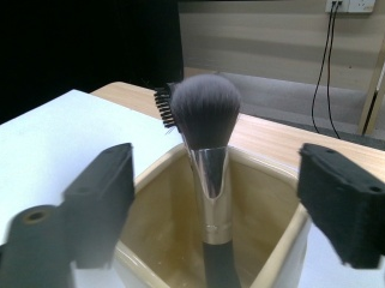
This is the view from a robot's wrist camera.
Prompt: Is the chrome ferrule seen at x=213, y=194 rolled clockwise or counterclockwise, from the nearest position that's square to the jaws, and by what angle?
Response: CCW by 8 deg

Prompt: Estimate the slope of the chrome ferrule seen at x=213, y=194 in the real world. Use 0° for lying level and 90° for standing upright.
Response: 55 deg

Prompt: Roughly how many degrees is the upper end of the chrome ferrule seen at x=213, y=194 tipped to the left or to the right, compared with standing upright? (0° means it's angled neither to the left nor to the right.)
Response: 0 deg

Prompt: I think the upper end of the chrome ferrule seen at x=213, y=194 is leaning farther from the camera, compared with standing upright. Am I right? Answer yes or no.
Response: Yes

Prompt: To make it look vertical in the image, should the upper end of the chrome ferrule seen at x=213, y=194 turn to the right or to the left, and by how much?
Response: Turn it right by 7 deg

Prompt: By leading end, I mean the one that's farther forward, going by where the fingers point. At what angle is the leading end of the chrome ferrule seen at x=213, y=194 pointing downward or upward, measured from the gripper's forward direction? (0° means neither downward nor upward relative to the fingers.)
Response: Up by 75 deg

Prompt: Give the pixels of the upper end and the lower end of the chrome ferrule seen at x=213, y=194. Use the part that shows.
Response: x=208, y=148 and x=219, y=243

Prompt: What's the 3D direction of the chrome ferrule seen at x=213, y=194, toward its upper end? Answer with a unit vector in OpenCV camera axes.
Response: [-0.12, -0.99, -0.04]

